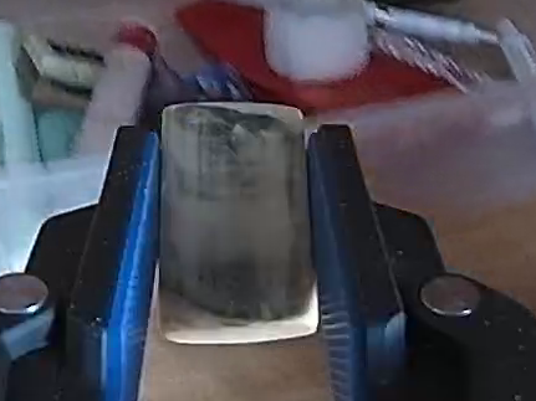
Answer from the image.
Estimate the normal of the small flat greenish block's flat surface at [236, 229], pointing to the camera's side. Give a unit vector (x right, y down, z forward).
[-0.01, -0.30, -0.95]
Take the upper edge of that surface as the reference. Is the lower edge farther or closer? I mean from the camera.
Closer.
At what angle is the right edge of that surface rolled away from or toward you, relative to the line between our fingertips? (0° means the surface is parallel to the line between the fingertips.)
3 deg toward.
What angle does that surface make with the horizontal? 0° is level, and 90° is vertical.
22 deg.
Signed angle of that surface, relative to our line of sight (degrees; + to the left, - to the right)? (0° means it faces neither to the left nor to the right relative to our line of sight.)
3
